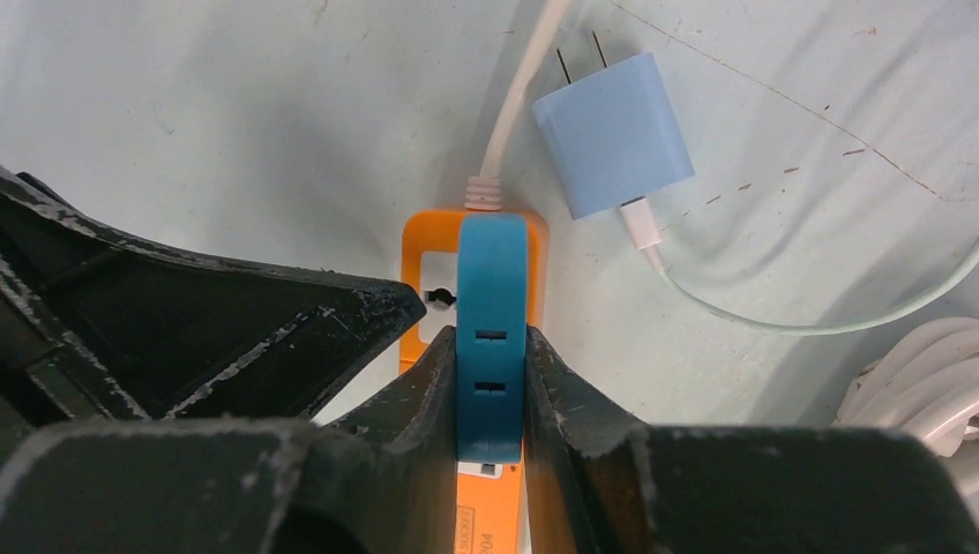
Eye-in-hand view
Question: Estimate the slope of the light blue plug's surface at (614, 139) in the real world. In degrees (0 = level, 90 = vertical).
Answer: 2 degrees

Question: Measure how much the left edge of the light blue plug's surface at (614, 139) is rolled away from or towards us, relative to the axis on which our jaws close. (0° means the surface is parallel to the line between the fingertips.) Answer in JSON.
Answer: {"direction": "away", "degrees": 15}

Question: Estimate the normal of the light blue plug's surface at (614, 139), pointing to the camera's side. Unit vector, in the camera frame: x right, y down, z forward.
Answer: [-0.27, 0.18, -0.95]

